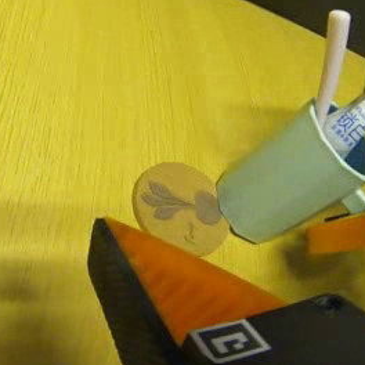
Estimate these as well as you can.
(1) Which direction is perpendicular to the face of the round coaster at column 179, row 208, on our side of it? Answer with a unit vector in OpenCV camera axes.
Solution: (0.58, -0.47, -0.67)
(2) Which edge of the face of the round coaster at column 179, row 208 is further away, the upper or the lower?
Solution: upper
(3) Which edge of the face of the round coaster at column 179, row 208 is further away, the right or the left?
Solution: right
